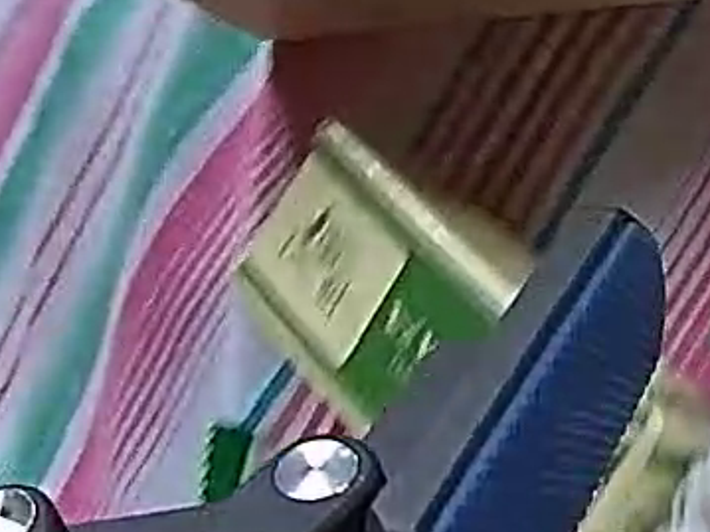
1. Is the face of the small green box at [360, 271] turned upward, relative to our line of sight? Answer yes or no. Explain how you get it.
Normal (right, down, forward): (-0.66, -0.14, -0.74)
Result: Yes.
